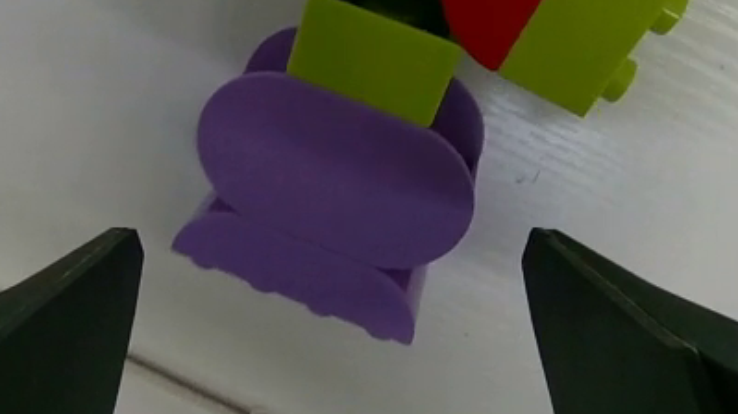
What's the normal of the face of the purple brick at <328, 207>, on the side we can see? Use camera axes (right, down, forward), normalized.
[-0.22, 0.57, -0.79]
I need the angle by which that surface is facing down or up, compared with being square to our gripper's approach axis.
up by 19°
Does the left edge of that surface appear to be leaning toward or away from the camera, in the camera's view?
away from the camera
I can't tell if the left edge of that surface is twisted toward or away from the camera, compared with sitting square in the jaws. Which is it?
away from the camera
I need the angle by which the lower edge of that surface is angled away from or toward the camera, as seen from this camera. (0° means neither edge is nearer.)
away from the camera by 36°
